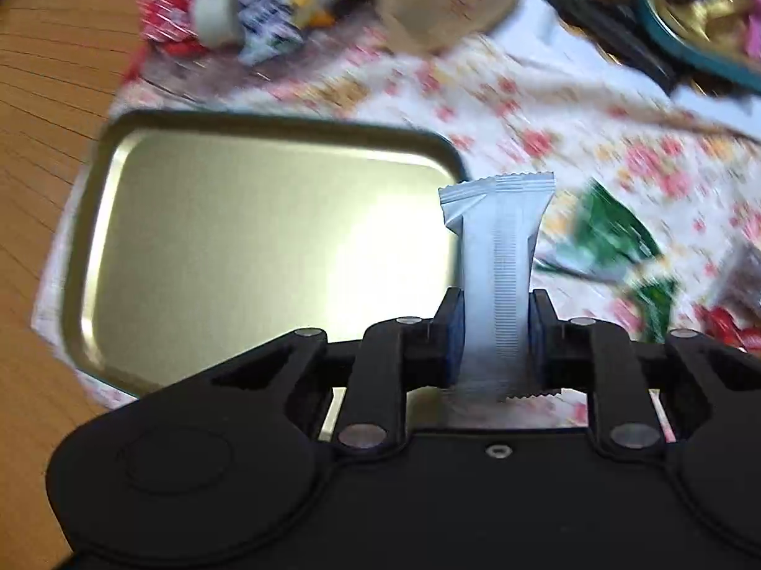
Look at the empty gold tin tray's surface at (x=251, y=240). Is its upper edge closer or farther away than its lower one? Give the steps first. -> Normal (right, down, forward): x=-0.15, y=-0.13, z=-0.98
Result: farther away
